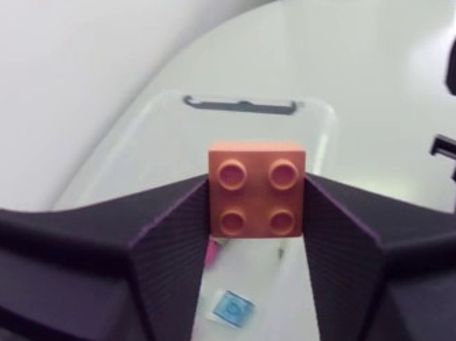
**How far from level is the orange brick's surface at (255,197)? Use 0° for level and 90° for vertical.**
48 degrees

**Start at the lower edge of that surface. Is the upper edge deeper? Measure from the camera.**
no

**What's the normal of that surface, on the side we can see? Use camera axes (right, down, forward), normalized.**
x=-0.08, y=0.18, z=-0.98

